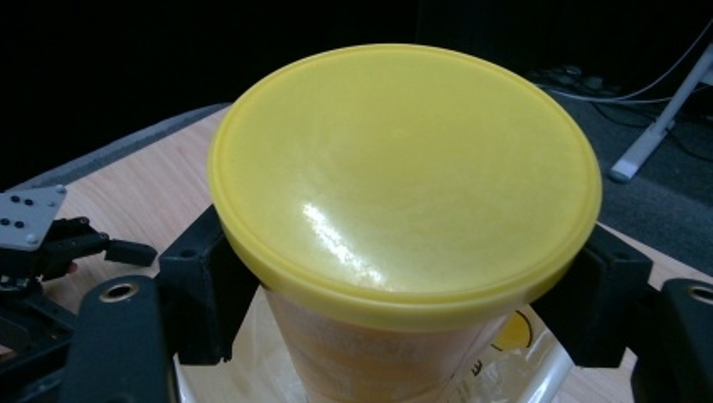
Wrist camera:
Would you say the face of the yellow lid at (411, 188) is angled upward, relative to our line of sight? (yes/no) Yes
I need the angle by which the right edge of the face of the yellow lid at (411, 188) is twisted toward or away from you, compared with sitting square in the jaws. 0°
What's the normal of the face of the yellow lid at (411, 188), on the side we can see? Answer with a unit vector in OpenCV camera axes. [0.01, -0.60, -0.80]
